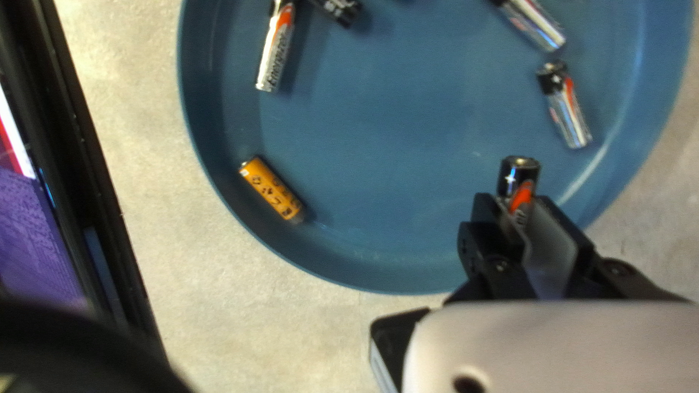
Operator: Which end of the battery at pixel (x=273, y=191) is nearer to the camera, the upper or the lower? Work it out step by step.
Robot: Ends: lower (x=302, y=220); upper (x=244, y=161)
Axis, upper to lower (right, down, forward): [0.62, 0.70, 0.35]
Result: upper
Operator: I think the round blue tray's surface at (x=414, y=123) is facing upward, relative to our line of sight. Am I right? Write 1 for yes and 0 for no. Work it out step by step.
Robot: Normal (right, down, forward): [0.02, 0.44, -0.90]
Result: 0
